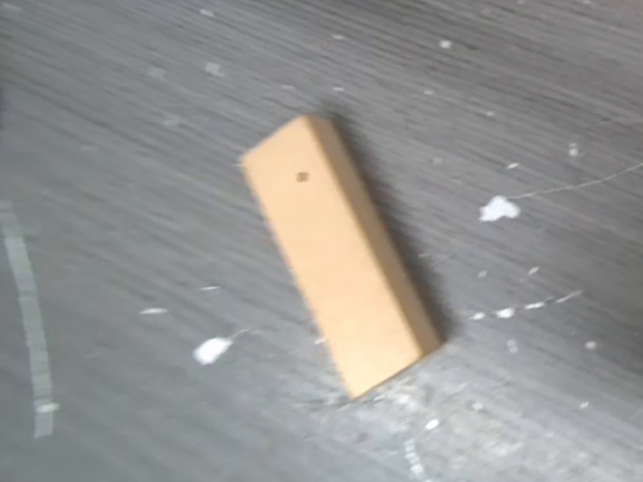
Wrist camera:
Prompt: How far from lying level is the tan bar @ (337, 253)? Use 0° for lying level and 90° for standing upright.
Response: 0°.

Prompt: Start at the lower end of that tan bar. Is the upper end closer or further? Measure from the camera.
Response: Further.

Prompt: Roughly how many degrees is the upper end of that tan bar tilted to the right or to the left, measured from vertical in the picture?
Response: Left by 24°.

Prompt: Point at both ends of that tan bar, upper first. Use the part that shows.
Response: (279, 124) and (393, 377)

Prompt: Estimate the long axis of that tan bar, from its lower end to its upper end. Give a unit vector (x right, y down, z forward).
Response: (-0.40, -0.88, 0.25)

